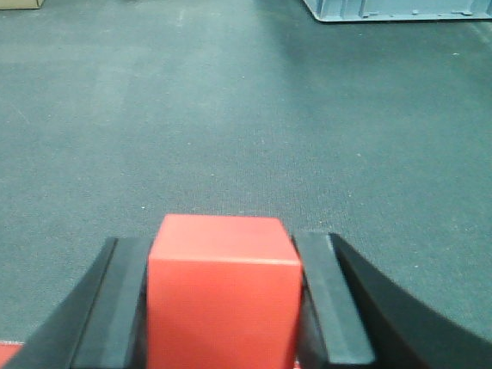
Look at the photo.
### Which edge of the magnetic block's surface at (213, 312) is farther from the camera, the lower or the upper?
lower

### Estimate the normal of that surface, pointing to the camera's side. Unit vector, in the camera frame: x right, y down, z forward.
(0.06, 0.30, -0.95)

